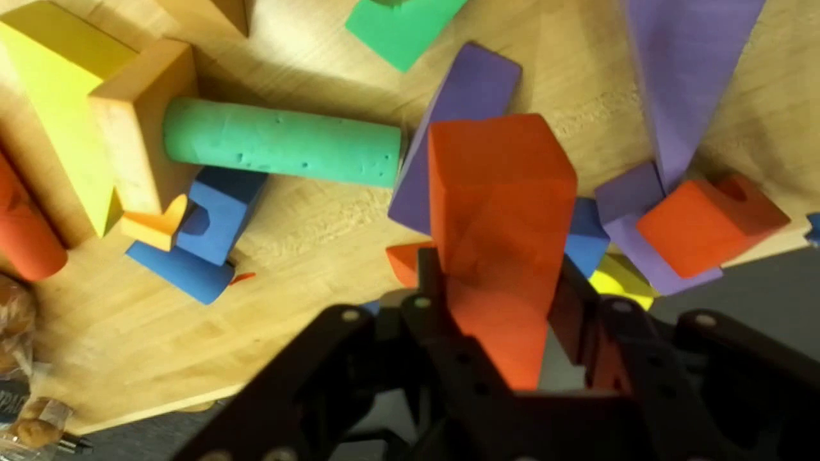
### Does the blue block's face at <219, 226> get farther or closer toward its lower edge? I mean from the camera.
Farther

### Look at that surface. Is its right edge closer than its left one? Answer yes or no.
Yes

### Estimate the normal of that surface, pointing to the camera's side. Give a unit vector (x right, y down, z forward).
[-0.16, 0.66, -0.73]

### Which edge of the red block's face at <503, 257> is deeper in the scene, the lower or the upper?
Lower

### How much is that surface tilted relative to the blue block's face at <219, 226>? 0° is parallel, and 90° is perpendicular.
11 degrees

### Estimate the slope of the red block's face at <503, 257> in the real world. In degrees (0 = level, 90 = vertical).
12 degrees

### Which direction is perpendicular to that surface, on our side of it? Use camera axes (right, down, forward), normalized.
[0.03, 0.61, -0.79]

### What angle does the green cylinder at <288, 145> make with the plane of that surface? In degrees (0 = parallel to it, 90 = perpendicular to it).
3 degrees

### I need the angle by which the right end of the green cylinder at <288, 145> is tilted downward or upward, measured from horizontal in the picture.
Down by 8 degrees

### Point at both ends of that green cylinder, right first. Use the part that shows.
<399, 160> and <163, 127>

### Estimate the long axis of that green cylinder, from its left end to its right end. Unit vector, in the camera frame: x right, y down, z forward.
[0.99, 0.13, 0.07]

